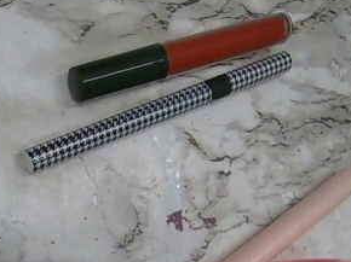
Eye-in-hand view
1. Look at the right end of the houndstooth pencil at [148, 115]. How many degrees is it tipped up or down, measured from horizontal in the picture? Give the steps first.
Ends: right [291, 58]; left [24, 164]
Result: 22 degrees up
